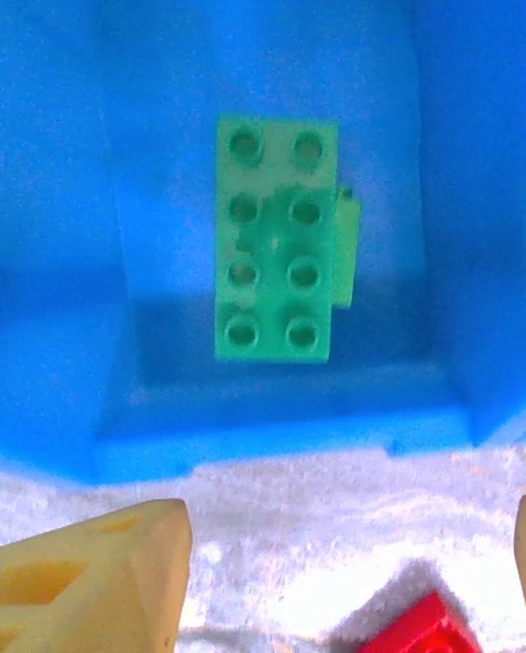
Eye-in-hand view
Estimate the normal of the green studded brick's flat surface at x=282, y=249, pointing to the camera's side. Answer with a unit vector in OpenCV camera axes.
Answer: [-0.06, 0.14, -0.99]
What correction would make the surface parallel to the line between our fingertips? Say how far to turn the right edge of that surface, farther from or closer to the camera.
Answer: Turn it closer to the camera by 6°
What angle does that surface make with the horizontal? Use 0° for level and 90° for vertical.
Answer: 1°
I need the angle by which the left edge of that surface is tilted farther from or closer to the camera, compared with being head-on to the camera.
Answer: Farther by 1°
